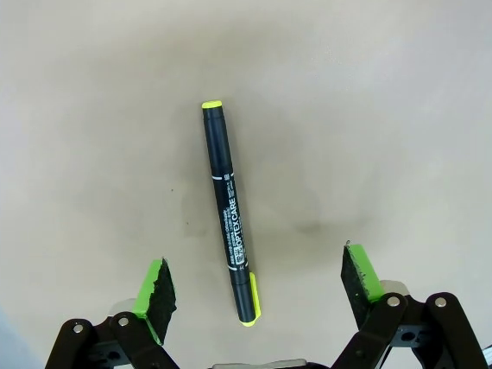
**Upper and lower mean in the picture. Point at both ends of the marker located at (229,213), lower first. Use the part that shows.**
(250,326) and (209,101)

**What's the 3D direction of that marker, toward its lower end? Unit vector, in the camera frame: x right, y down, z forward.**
x=0.14, y=0.92, z=0.37

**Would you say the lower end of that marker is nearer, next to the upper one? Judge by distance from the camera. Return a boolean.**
false

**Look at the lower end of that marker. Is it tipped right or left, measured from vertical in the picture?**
right

